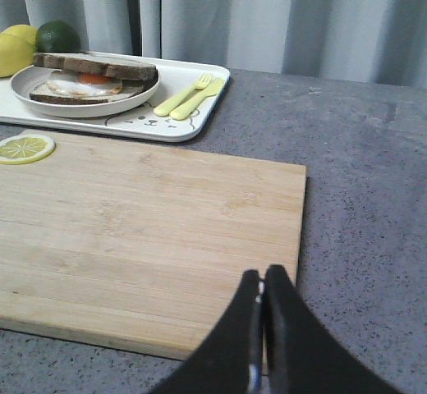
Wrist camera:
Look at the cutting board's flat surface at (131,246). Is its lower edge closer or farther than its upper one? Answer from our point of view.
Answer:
Closer
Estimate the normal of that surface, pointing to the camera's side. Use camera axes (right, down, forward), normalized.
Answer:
[-0.01, -0.80, -0.60]
